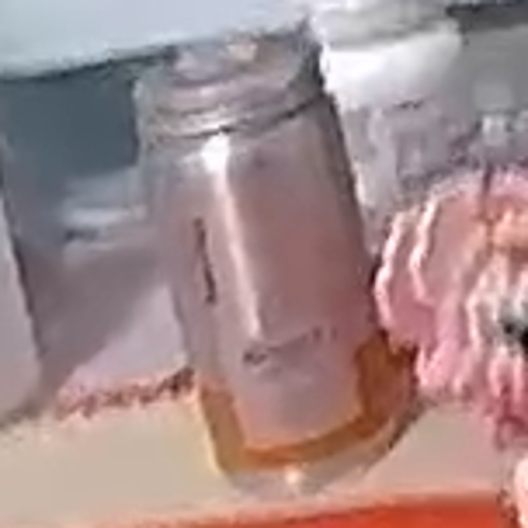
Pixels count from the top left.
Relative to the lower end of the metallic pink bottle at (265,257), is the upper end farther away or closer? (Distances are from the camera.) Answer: closer
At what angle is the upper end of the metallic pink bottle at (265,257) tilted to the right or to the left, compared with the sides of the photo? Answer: 14° left
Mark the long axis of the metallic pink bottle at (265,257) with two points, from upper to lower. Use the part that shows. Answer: (214,45) and (321,469)
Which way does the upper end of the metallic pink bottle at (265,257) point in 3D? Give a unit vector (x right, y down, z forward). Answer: x=-0.26, y=-0.92, z=-0.30
